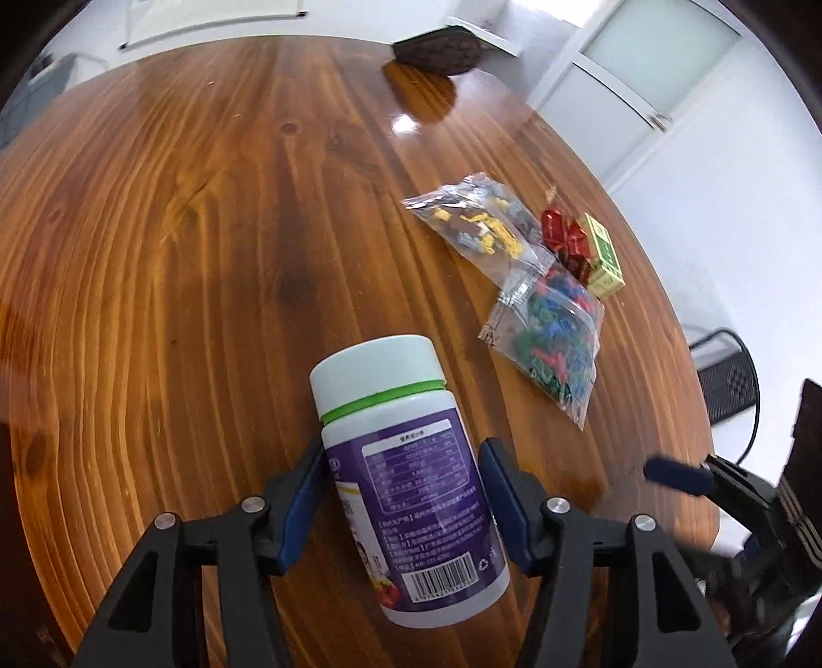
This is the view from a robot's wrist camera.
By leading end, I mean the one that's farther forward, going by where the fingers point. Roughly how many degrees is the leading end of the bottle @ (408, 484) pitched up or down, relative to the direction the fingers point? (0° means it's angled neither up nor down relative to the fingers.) 60 degrees up
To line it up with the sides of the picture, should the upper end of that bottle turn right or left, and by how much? turn it 17 degrees right
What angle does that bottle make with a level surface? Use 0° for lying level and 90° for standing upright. 1 degree
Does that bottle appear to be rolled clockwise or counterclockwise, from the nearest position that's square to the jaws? counterclockwise
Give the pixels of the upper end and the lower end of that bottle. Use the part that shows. (367, 341) and (453, 624)
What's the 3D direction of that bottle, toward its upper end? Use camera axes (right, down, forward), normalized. x=-0.28, y=-0.91, z=0.31
